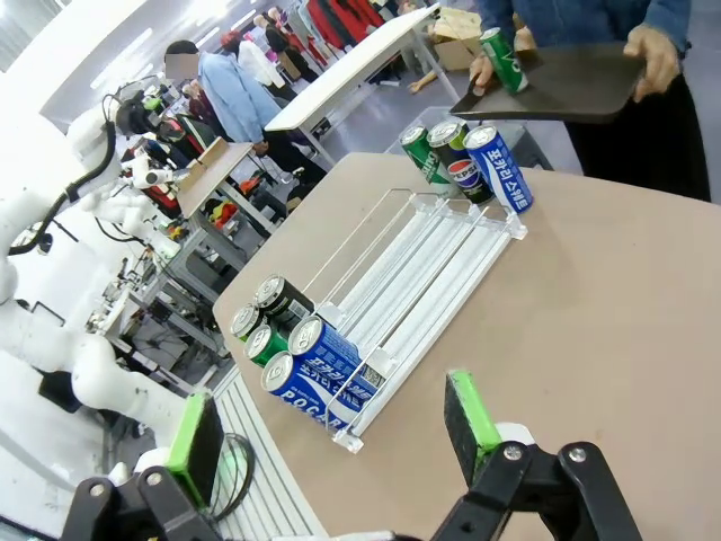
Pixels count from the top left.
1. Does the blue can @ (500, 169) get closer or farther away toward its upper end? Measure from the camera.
closer
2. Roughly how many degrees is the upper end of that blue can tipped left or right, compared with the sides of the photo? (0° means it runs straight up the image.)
left by 32 degrees
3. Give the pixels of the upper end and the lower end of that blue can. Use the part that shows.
(474, 128) and (525, 211)
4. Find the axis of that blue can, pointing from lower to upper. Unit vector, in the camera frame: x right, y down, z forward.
(-0.62, -0.65, -0.43)
